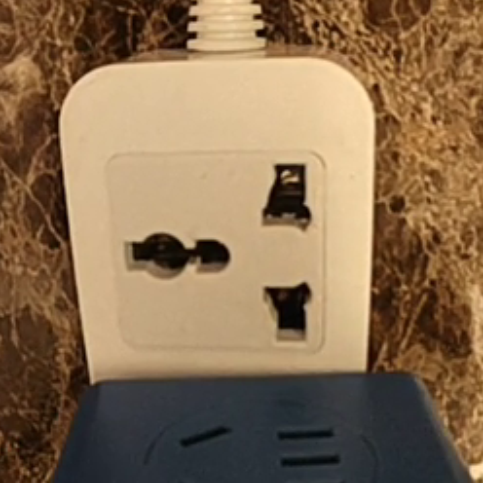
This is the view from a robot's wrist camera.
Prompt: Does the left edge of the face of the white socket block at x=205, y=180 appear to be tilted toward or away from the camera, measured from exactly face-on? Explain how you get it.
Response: Normal (right, down, forward): [-0.09, 0.33, -0.94]
Result: Away from the camera.

